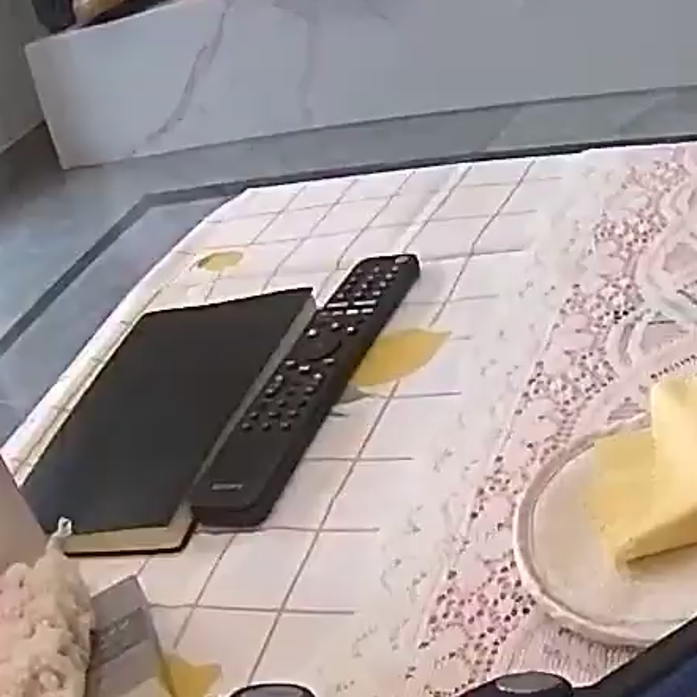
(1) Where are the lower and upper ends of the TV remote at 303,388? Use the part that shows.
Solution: 212,533 and 402,247
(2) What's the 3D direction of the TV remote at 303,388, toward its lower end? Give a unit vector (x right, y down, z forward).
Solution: (-0.41, 0.56, -0.72)
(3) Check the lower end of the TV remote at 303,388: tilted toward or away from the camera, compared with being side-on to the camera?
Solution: Toward the camera.
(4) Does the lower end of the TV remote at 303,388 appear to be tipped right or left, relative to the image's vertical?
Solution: Left.
